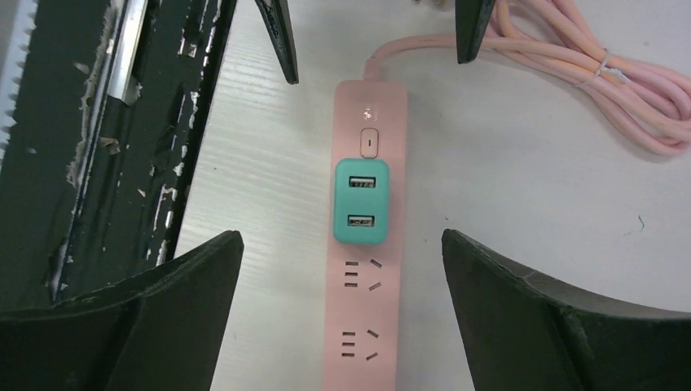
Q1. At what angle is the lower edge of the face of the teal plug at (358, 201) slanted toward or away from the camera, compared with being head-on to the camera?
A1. Toward by 2 deg

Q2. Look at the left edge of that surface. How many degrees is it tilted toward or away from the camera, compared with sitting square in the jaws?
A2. Toward by 3 deg

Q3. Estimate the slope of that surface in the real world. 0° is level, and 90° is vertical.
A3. 3 deg

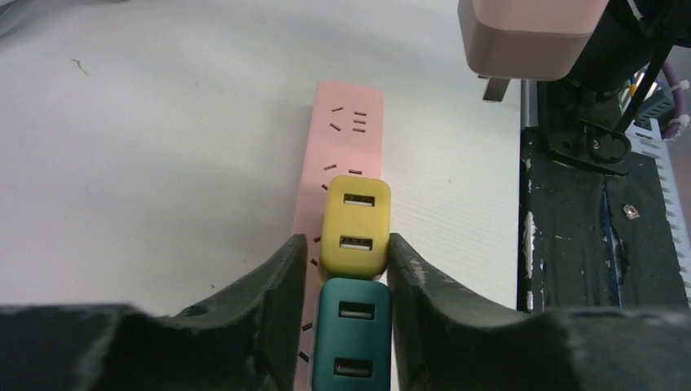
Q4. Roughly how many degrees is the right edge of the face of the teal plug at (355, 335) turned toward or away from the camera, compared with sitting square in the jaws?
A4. Away by 5 deg

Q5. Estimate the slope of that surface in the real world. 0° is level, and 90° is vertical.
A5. 6 deg

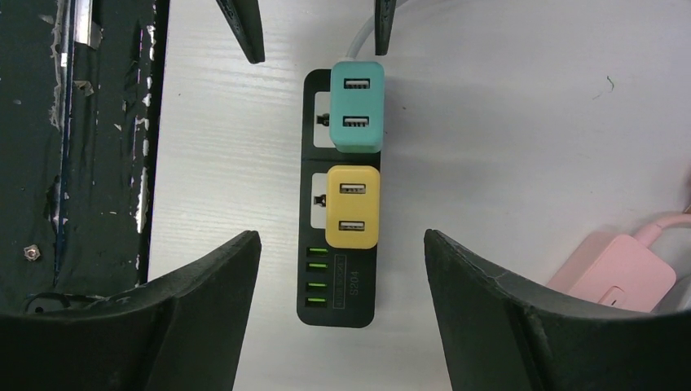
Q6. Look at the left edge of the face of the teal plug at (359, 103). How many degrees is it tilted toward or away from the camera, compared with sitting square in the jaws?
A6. Away by 3 deg

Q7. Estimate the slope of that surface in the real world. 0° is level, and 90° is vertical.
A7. 0 deg

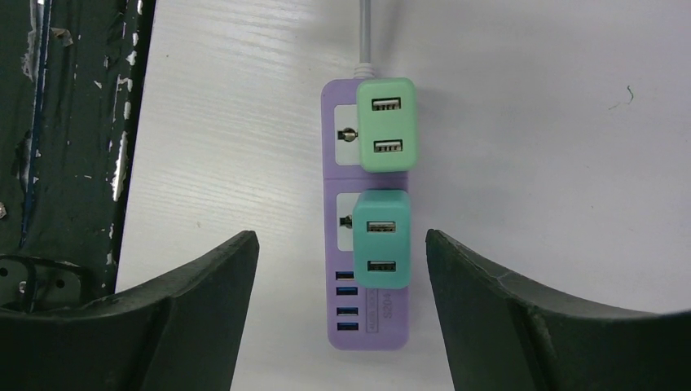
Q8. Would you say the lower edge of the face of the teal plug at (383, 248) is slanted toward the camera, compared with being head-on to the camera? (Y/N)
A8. N

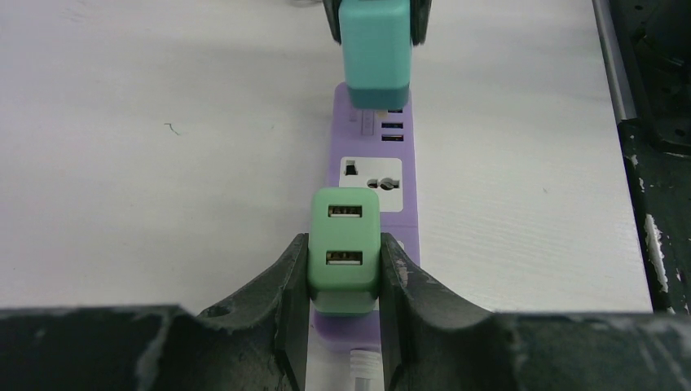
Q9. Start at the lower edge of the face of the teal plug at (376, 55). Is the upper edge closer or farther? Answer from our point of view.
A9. Closer

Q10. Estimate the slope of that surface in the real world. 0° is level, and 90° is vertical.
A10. 80 deg

